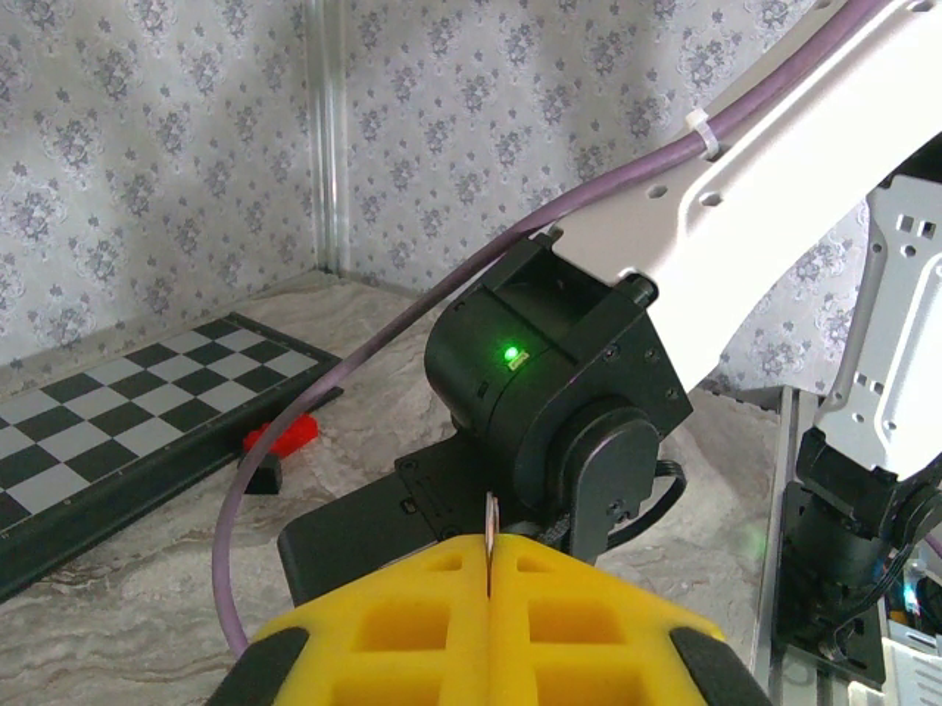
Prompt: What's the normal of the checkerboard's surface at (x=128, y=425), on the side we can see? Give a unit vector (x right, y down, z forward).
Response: x=0.09, y=-0.87, z=-0.49

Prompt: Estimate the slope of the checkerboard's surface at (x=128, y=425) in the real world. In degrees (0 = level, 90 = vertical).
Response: 1 deg

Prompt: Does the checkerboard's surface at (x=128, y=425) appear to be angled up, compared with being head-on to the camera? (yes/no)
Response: yes

